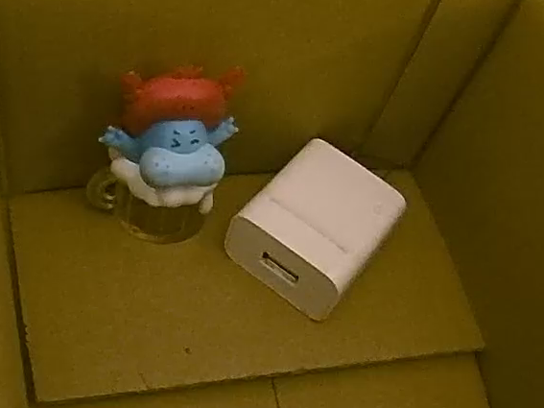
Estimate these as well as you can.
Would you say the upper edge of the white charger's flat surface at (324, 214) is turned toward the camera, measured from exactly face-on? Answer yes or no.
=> No
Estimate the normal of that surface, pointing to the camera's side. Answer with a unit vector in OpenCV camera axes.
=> x=0.28, y=-0.55, z=-0.79
